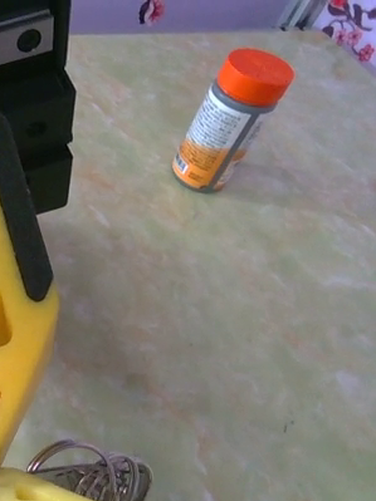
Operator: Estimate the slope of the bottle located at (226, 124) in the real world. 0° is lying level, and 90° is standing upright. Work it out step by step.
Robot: Ends: upper (270, 53); lower (187, 185)
Axis, lower to upper (right, down, forward): [0.43, -0.64, -0.64]
Up: [0.39, -0.64, -0.67]
Result: 87 deg
